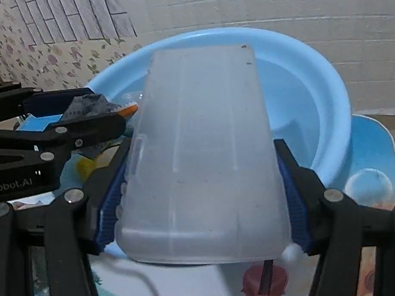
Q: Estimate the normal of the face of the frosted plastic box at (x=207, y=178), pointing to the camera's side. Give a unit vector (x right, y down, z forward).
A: (-0.03, -0.56, -0.83)
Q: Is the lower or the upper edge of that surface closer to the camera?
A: The lower edge.
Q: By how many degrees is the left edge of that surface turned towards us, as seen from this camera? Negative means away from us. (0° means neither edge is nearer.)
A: 0
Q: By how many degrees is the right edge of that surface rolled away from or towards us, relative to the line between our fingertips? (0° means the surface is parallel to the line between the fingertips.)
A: 1 degree towards us.
